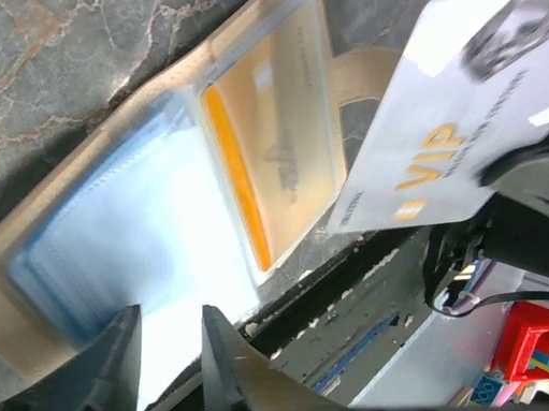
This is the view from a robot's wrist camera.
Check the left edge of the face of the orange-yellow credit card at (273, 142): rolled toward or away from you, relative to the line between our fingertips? Toward.
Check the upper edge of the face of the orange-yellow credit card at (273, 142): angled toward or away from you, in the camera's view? Toward.
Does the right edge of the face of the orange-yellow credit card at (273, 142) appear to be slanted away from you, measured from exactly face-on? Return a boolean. True
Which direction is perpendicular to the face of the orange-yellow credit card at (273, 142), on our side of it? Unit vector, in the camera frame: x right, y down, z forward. (0.81, 0.25, -0.53)
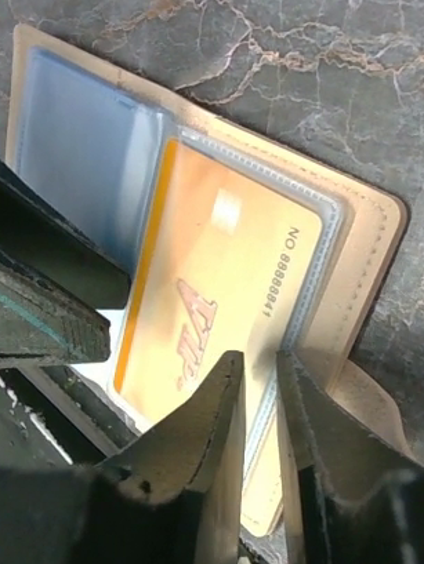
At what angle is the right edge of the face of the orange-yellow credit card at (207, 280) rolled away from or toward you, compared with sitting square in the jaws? Toward by 37°.
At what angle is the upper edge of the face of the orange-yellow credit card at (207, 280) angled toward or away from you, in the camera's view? Toward by 6°.
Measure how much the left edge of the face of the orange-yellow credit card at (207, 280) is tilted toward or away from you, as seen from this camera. Away by 43°.
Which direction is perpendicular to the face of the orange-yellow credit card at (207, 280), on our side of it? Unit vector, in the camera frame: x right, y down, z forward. (-0.68, 0.08, -0.73)
